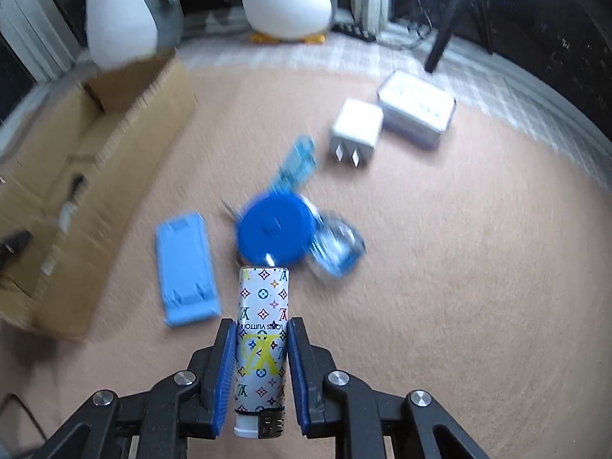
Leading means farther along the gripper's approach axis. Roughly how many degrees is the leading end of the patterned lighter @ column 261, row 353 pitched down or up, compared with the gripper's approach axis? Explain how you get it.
Ends: upper column 266, row 267; lower column 256, row 438
Axis, lower to upper (right, down, forward): [0.00, -0.93, 0.36]
Fingers: [-0.16, -0.16, 0.97]
Result: up by 60°

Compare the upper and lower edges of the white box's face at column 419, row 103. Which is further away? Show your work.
Normal (right, down, forward): [-0.01, -0.43, -0.90]
Result: the upper edge

